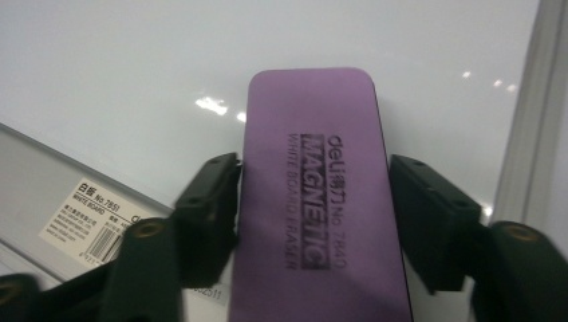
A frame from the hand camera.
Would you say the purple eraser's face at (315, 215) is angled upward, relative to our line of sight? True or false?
True.
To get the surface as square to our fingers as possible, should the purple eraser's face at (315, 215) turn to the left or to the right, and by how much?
Turn it 7° to the right.
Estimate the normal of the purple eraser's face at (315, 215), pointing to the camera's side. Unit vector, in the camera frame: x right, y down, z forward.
[-0.08, -0.38, -0.92]
